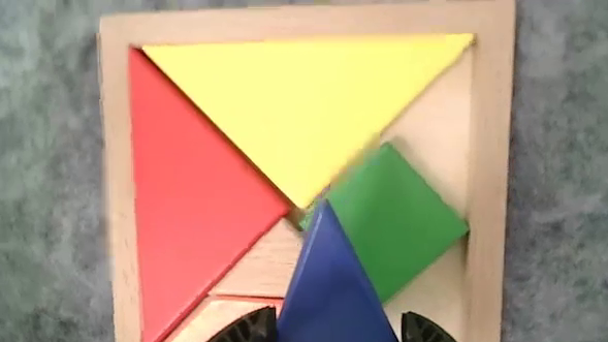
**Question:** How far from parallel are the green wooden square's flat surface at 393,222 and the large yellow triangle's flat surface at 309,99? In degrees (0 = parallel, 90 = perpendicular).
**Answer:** 3 degrees

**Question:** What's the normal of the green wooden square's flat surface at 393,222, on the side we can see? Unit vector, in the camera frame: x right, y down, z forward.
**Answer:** (-0.18, -0.04, -0.98)

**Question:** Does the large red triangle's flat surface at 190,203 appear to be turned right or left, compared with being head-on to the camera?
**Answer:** left

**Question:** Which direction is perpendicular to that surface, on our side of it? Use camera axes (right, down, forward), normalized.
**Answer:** (-0.25, -0.06, -0.97)

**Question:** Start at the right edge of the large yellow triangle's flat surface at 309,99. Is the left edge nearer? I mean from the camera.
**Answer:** no

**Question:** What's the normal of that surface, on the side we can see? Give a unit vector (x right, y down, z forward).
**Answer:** (-0.22, -0.05, -0.97)

